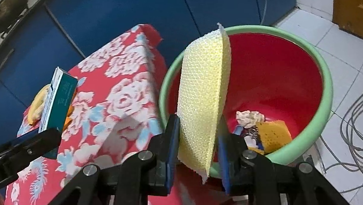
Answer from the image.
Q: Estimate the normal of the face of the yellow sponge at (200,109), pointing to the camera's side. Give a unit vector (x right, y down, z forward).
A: (-0.73, 0.05, -0.68)
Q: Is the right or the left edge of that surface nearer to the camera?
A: Right.
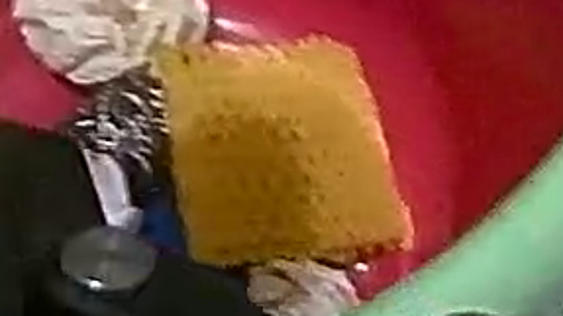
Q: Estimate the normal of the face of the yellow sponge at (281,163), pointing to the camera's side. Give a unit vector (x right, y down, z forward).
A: (0.41, -0.43, -0.80)
